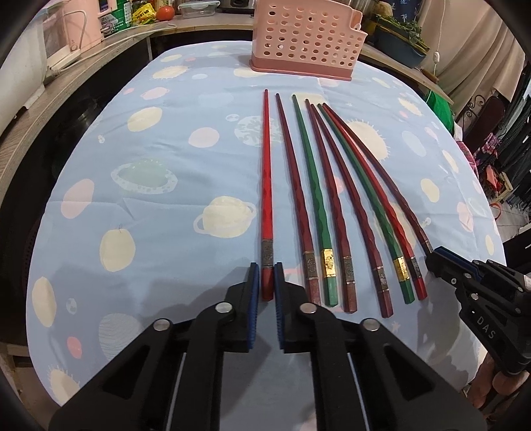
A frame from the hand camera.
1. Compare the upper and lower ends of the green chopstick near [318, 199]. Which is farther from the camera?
upper
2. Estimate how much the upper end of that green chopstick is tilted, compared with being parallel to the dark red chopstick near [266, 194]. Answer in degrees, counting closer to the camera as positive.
0
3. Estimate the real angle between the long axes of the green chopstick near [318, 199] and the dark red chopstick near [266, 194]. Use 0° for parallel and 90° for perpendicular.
2 degrees
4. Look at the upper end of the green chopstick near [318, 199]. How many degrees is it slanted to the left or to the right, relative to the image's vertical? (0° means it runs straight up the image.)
11 degrees left
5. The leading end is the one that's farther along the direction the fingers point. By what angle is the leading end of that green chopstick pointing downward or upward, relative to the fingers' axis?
48 degrees up
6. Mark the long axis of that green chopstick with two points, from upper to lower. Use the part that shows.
[292, 94] and [332, 306]
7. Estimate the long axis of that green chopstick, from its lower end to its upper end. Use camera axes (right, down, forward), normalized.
x=-0.04, y=-0.89, z=0.45
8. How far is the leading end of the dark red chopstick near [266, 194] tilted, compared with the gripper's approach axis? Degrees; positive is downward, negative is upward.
-48
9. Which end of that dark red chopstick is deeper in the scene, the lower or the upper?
upper
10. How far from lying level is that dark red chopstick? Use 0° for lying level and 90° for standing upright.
0 degrees
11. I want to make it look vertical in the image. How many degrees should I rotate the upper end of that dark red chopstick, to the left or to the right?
turn it 1 degree right
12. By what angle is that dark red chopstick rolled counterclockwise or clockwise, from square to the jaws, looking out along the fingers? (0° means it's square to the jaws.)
0 degrees
